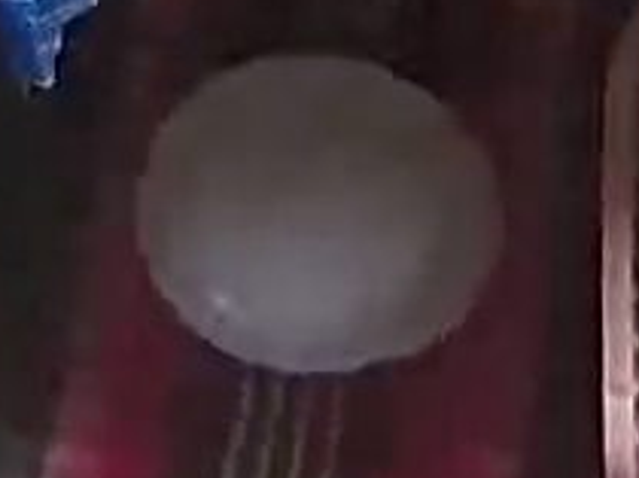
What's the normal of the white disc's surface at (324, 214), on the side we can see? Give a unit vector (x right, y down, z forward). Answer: x=-0.18, y=0.00, z=-0.98
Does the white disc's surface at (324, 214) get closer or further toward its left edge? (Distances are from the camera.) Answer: Further.
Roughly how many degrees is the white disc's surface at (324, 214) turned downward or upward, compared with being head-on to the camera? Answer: Up by 1°.
